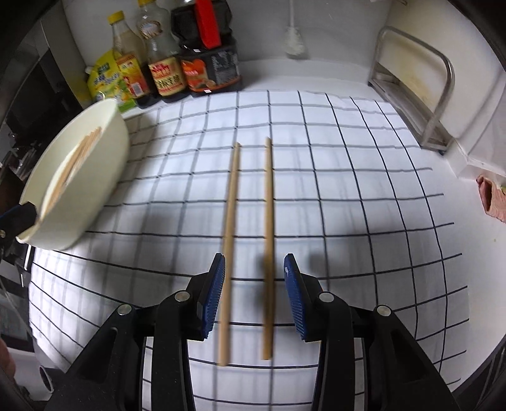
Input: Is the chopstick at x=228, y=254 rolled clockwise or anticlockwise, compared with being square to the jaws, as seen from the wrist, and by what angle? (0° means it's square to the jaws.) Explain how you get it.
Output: Ends: upper x=237, y=142; lower x=224, y=366
Axis, lower to upper (right, down, forward): [0.02, -0.87, 0.49]
Fingers: [0.00, -0.20, 0.98]
Result: Clockwise by 1°.
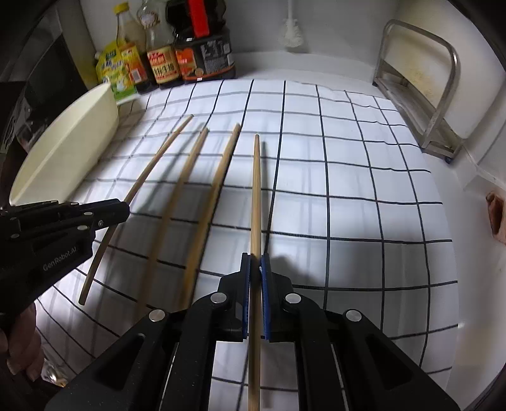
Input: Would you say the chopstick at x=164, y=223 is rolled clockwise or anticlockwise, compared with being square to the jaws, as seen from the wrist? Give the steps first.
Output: Ends: upper x=207, y=128; lower x=137, y=322
Axis, lower to upper (right, down, forward): [0.17, -0.86, 0.49]
Fingers: [0.00, -0.20, 0.98]
Result: Clockwise.
